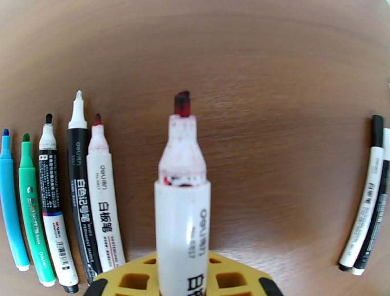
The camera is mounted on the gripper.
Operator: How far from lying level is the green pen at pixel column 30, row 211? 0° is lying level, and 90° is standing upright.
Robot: 1°
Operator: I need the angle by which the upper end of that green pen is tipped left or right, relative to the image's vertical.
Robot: Left by 9°
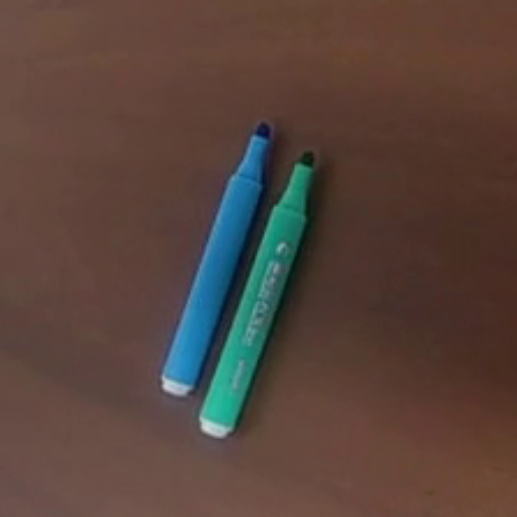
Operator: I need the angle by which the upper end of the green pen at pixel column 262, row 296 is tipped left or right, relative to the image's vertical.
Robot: Right by 19°
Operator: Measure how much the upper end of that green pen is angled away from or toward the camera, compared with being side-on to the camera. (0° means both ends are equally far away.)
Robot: Toward by 2°
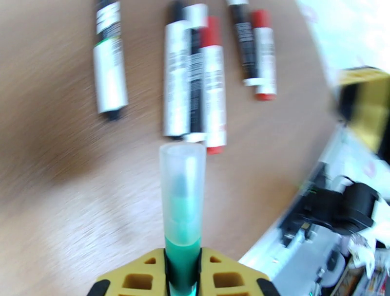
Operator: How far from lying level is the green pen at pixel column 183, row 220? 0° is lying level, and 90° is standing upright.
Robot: 12°
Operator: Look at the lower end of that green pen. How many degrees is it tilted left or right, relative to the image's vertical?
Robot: Left by 1°
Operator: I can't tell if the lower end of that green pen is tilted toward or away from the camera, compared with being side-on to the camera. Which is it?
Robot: Away
